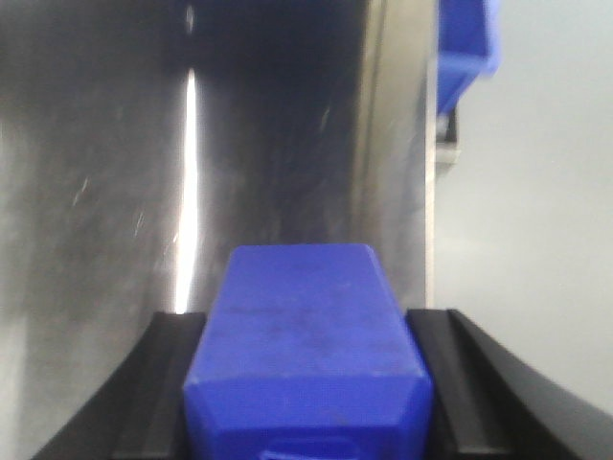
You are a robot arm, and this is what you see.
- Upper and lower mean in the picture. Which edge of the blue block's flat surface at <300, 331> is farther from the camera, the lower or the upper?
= the upper edge
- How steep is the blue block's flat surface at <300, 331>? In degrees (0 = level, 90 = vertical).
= 54 degrees
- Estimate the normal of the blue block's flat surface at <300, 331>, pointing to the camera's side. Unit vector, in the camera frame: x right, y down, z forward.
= x=-0.04, y=-0.94, z=-0.33
